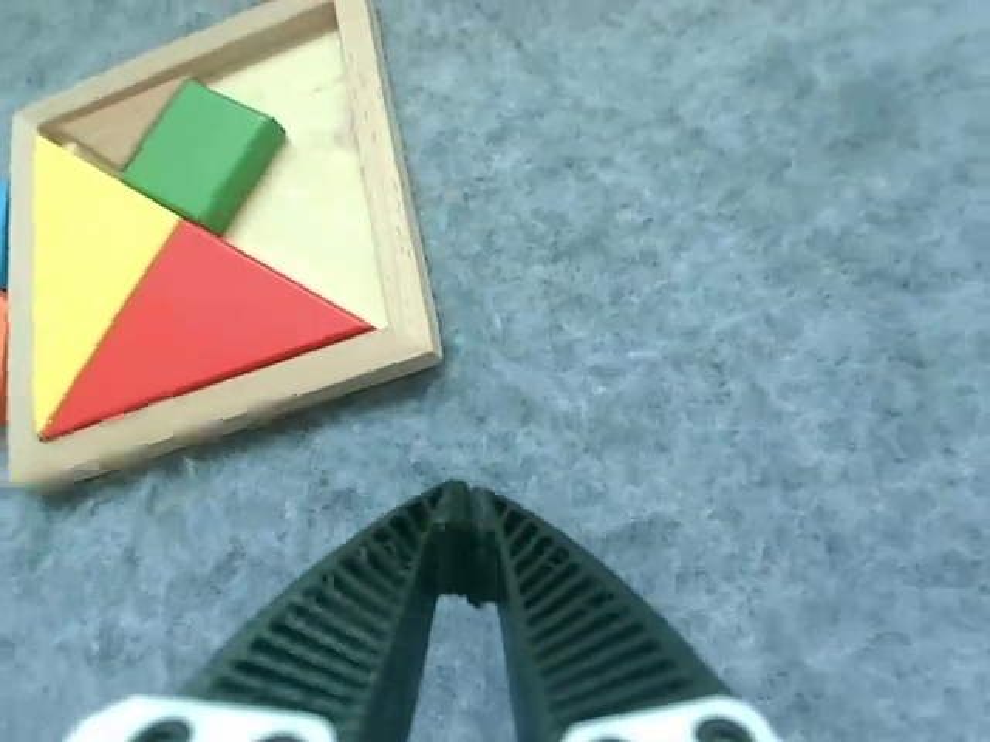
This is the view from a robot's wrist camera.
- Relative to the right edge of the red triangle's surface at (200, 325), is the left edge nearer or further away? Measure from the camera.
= Further away.
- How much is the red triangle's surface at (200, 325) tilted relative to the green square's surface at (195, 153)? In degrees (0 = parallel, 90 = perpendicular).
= 2 degrees.
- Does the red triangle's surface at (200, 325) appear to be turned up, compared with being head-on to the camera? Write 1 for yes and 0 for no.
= 1
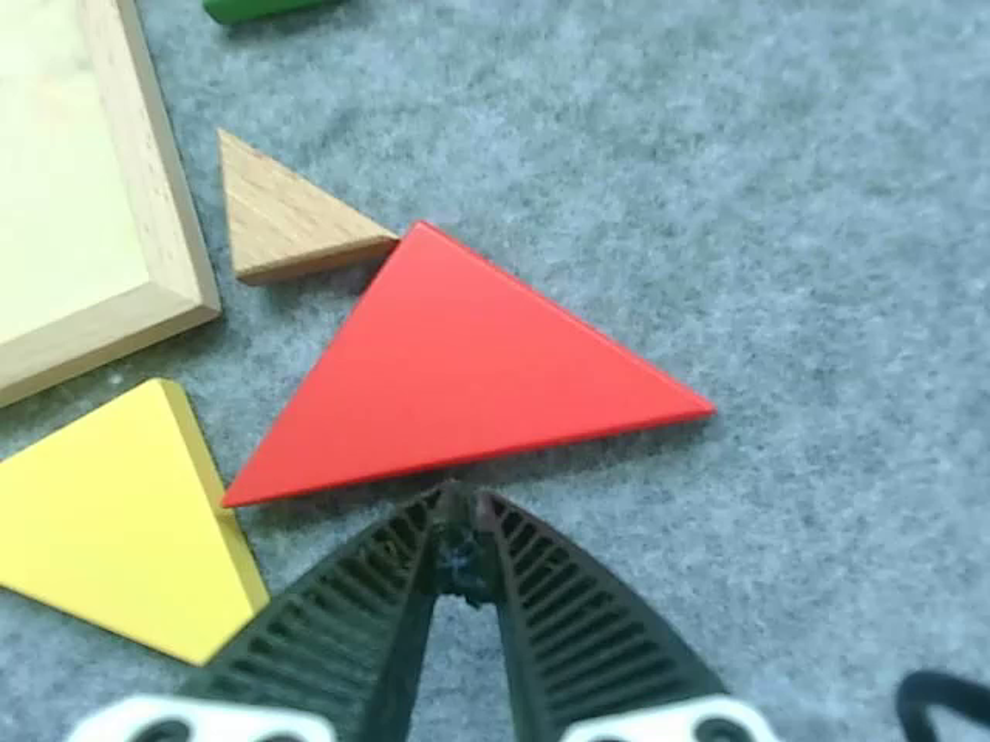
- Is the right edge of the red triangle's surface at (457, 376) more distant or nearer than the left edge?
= Nearer.
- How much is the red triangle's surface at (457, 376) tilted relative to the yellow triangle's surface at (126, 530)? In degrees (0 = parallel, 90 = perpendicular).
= 1 degree.
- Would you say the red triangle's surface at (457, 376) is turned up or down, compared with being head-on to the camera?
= Up.
